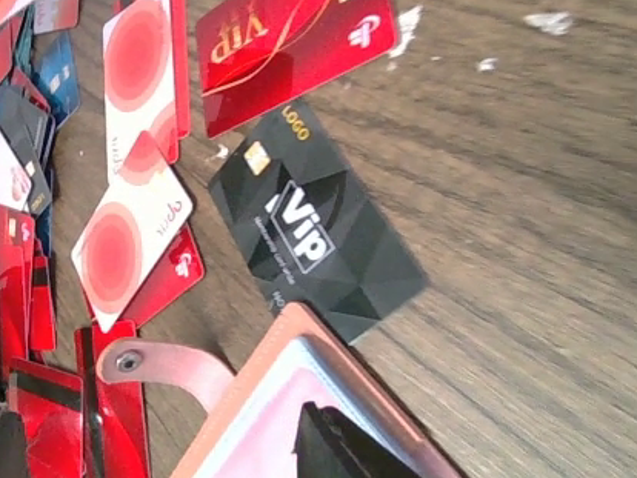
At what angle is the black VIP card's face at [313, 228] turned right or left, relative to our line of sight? left by 38°
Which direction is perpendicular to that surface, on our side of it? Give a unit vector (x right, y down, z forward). x=-0.60, y=-0.05, z=-0.80
